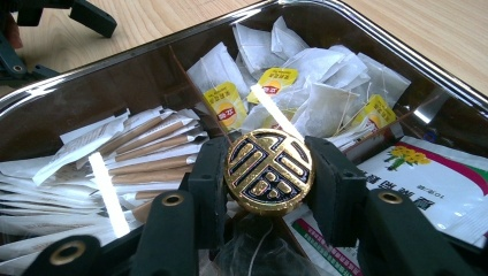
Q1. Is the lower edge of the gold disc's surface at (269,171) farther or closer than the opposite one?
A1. Closer

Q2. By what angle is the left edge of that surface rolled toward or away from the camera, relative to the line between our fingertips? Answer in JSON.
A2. {"direction": "away", "degrees": 4}

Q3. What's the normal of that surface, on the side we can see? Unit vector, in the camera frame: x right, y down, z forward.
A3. x=-0.06, y=-0.53, z=-0.85

